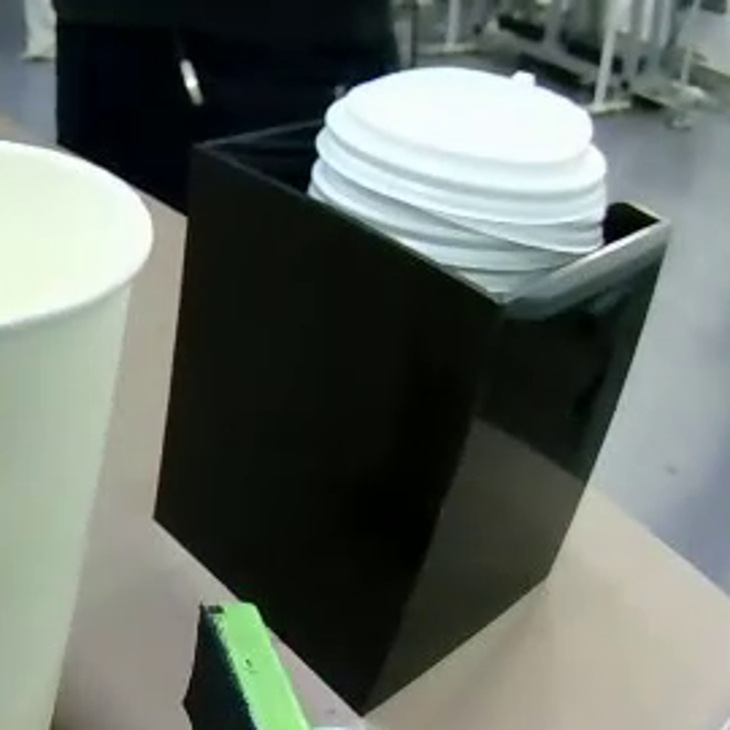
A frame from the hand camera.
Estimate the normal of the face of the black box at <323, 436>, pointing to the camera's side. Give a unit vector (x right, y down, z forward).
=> x=-0.64, y=0.28, z=-0.71
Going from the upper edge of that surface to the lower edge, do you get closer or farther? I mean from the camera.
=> Farther
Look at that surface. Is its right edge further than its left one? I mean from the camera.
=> No
